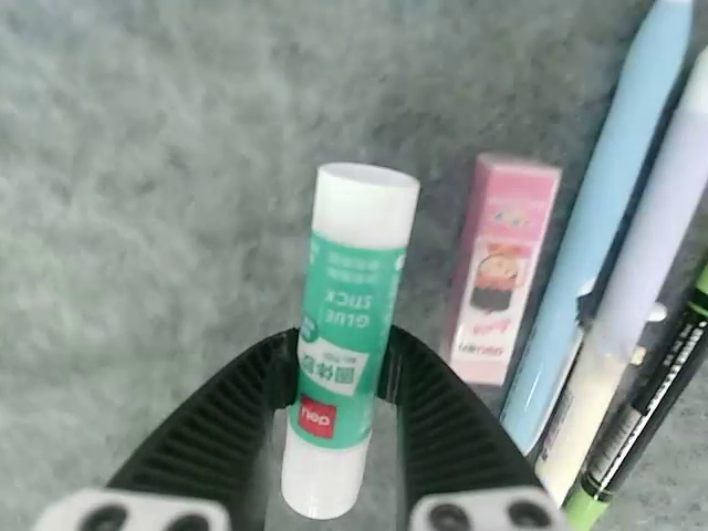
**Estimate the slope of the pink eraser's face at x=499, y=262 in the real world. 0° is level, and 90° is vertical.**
0°

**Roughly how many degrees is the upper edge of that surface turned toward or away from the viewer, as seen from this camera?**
toward the viewer by 22°

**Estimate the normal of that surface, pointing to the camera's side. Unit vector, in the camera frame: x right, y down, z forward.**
x=-0.06, y=0.38, z=-0.92

